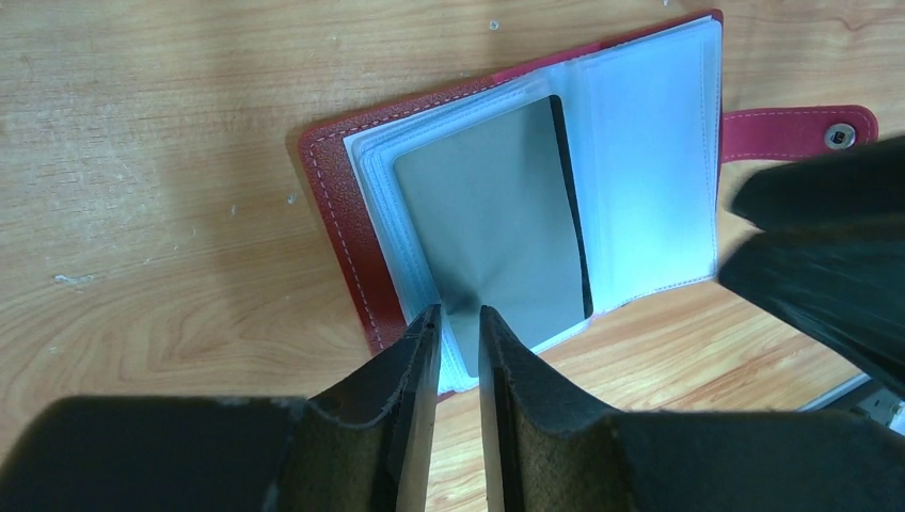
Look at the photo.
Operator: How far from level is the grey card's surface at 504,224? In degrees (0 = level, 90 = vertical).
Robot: 3 deg
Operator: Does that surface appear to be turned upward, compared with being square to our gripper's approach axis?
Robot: yes
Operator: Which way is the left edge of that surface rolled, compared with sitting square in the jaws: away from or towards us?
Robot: towards
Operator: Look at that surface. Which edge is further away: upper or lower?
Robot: lower
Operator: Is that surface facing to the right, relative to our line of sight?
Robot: yes
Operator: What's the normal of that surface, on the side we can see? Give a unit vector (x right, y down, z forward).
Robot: [0.40, 0.29, -0.87]
